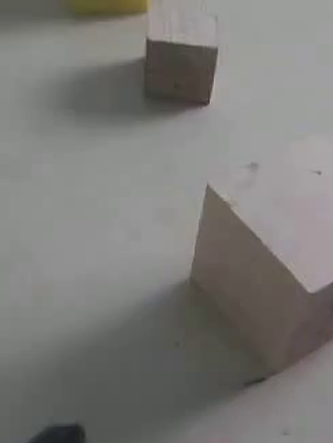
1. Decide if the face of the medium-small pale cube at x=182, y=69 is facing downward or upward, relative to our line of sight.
down
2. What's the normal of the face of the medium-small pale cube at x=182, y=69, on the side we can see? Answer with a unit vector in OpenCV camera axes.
[-0.05, 0.73, -0.68]
